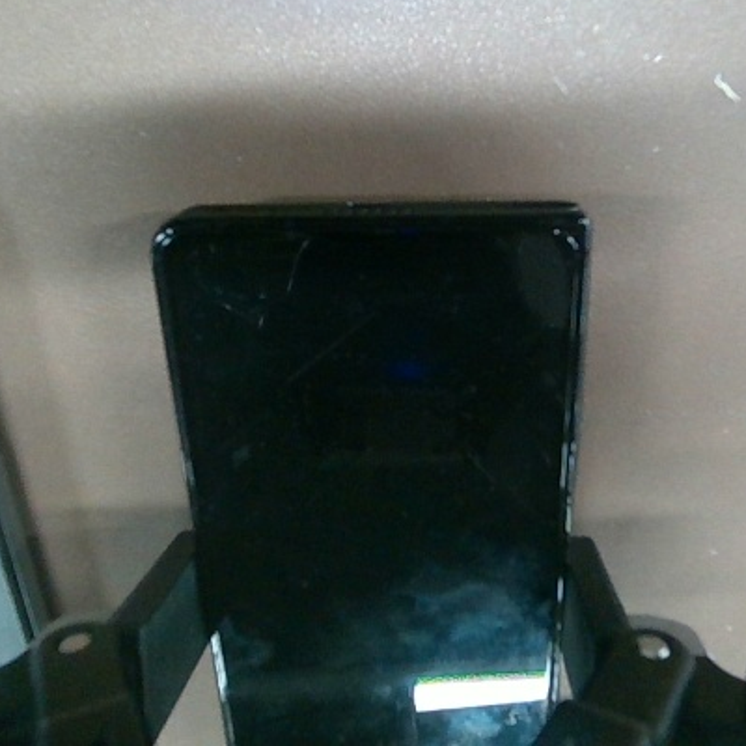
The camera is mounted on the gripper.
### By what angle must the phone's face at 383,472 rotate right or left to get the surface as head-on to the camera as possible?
Turn it right by 3 degrees

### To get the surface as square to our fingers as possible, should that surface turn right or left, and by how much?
Turn it left by 1 degree

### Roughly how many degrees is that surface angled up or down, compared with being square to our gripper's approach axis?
Down by 13 degrees

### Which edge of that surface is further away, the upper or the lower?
The lower edge

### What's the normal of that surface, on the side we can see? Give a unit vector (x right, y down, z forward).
x=-0.05, y=0.42, z=-0.90

